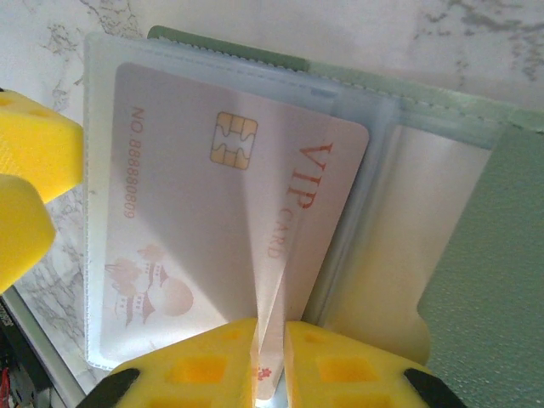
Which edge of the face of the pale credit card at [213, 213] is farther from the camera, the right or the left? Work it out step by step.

Normal (right, down, forward): [-0.29, 0.26, -0.92]
Result: the left edge

